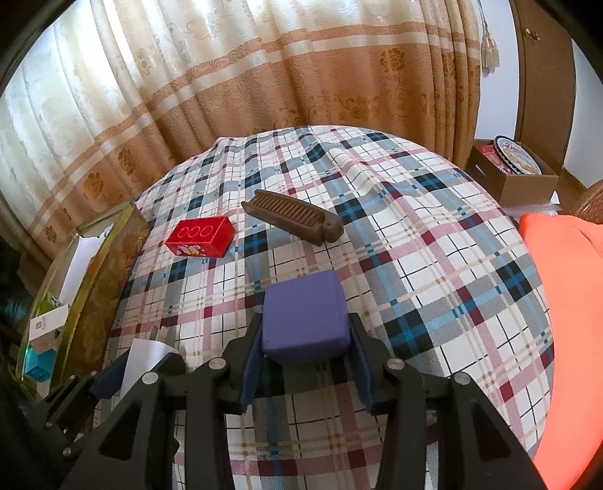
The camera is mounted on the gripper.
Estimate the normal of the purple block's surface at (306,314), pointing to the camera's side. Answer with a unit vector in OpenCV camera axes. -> x=-0.28, y=-0.71, z=-0.64
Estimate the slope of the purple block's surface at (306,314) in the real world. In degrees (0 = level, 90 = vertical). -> 6°
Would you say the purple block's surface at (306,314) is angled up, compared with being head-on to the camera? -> yes
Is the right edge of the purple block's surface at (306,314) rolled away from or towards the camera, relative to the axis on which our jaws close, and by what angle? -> 16° towards the camera
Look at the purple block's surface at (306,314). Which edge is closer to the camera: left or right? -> the right edge
